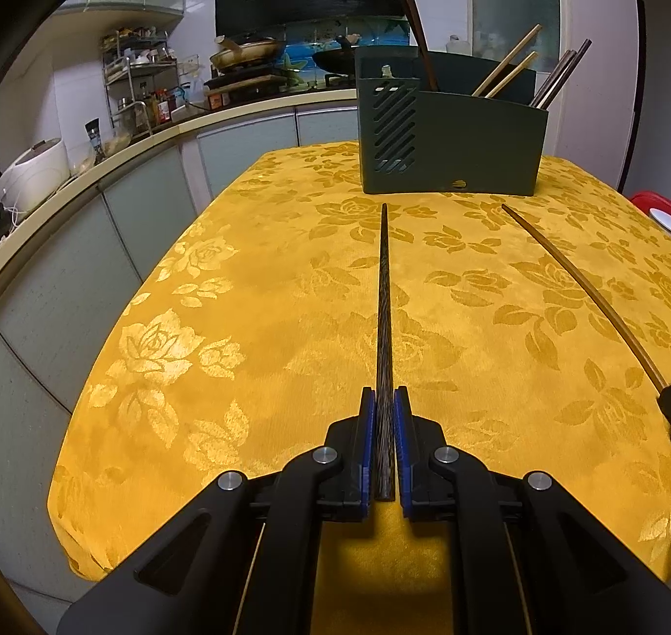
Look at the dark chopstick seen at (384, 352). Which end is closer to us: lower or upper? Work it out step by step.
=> Ends: lower (384, 500); upper (384, 203)
Axis, upper to lower (right, down, forward): x=-0.11, y=0.69, z=-0.71
Result: The lower end.
